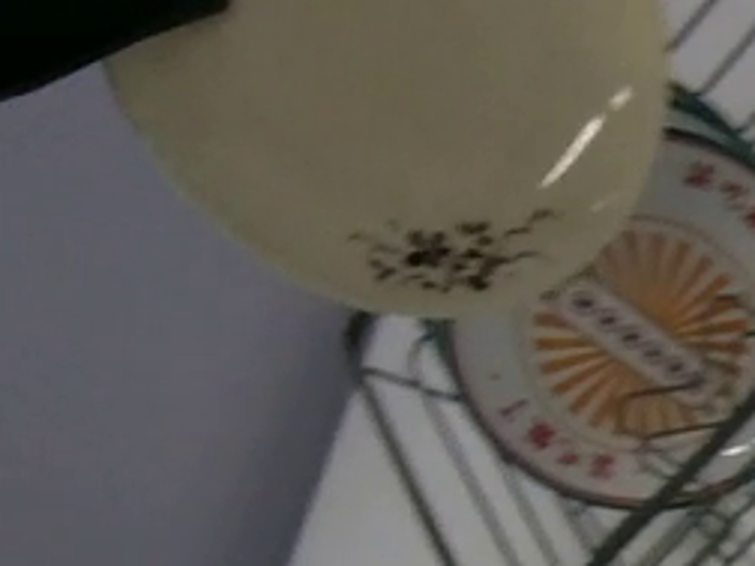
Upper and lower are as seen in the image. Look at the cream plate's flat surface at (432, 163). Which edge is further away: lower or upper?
lower
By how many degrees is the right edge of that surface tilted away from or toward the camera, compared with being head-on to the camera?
6 degrees toward
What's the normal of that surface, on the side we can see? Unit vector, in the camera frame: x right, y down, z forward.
[-0.13, 0.26, -0.96]
